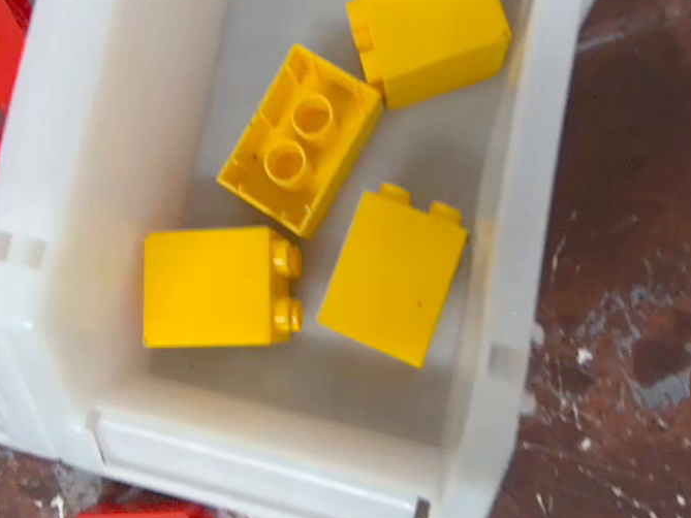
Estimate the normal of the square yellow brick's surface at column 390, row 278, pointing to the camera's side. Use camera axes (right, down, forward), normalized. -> x=-0.13, y=-0.08, z=-0.99
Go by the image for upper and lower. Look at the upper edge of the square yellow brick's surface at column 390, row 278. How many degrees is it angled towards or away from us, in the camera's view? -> 3 degrees away
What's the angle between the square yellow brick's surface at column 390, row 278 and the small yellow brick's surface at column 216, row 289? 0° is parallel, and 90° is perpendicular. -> 1 degree
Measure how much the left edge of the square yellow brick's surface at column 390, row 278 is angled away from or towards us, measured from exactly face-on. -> 4 degrees away
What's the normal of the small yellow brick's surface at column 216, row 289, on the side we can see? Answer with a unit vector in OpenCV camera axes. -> x=-0.13, y=-0.07, z=-0.99
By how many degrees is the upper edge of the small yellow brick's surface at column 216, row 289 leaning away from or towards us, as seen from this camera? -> 2 degrees away
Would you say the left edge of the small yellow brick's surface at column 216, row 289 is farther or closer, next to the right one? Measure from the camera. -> farther
